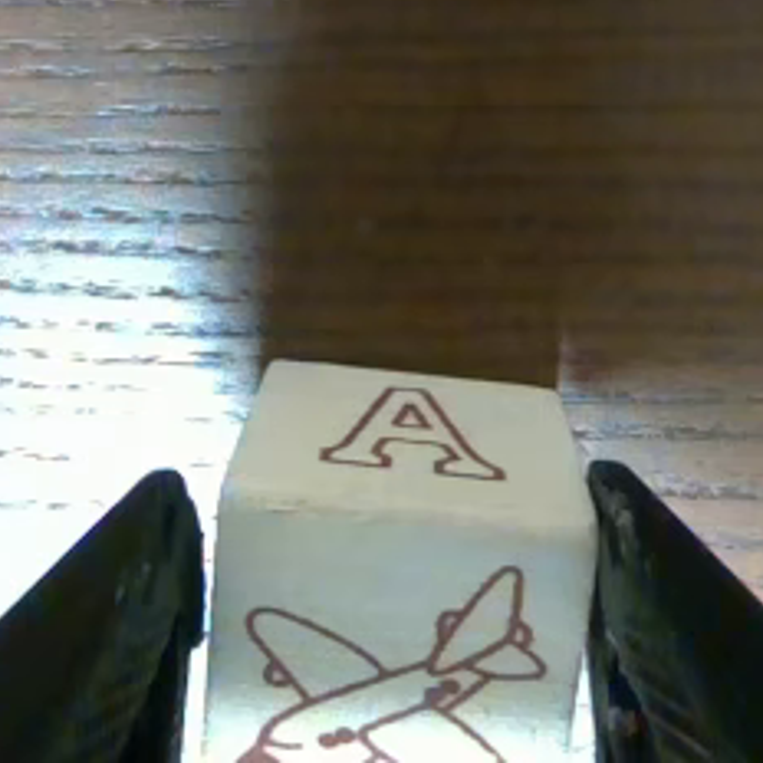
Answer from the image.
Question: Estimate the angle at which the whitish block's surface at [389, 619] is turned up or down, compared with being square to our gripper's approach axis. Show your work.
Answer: Normal (right, down, forward): x=0.02, y=0.30, z=-0.95
Fingers: x=0.00, y=-0.59, z=0.81
Result: 19 degrees up.

